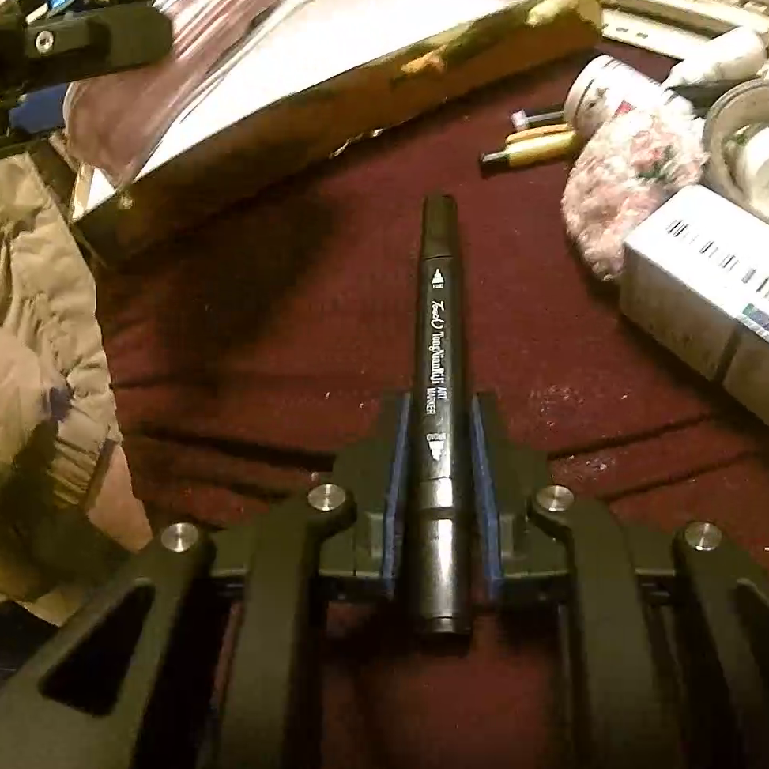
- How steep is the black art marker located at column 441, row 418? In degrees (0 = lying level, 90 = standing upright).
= 4 degrees
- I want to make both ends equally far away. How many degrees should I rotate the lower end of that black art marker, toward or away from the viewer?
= turn it away from the viewer by 34 degrees
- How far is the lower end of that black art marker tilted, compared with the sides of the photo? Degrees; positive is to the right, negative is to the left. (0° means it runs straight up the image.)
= 0
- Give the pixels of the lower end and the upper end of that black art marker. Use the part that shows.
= column 440, row 639 and column 441, row 194
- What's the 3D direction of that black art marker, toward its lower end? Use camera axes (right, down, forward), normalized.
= x=-0.07, y=0.85, z=-0.51
